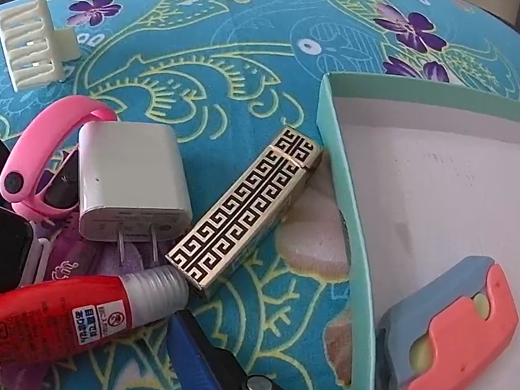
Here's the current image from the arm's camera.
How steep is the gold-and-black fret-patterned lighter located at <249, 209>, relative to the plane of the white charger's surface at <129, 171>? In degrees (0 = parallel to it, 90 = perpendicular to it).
14°
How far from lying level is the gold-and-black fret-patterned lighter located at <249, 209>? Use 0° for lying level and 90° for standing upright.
1°
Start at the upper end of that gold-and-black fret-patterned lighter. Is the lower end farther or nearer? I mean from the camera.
Nearer
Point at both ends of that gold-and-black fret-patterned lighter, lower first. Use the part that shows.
<184, 280> and <308, 135>
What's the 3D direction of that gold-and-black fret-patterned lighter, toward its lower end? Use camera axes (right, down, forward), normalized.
(-0.58, 0.65, -0.49)
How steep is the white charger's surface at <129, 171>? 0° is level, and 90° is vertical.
21°
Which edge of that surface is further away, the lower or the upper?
Upper
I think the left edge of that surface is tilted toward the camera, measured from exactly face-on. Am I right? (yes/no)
Yes
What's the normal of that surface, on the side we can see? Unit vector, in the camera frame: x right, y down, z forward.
(0.47, -0.50, -0.73)
